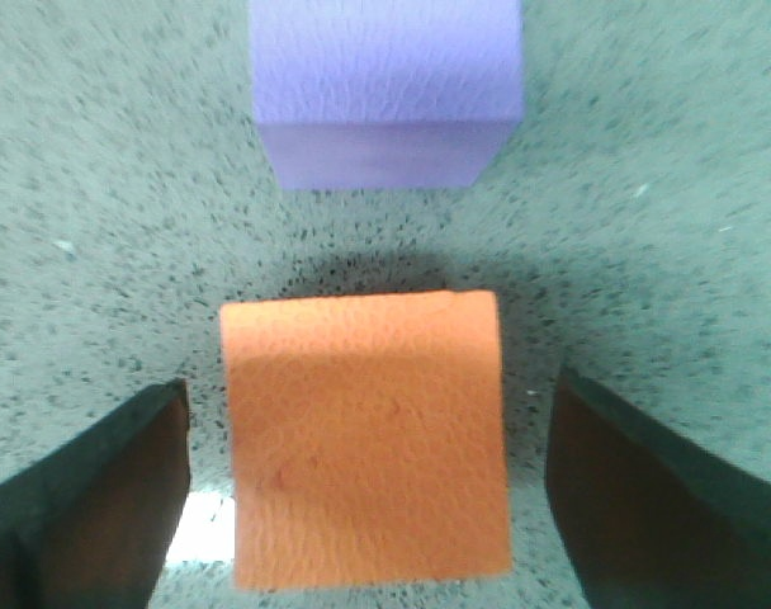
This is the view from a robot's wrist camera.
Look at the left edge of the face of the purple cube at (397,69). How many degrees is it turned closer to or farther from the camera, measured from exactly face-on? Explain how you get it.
Normal (right, down, forward): [0.04, -0.01, -1.00]
Result: Closer by 4 degrees
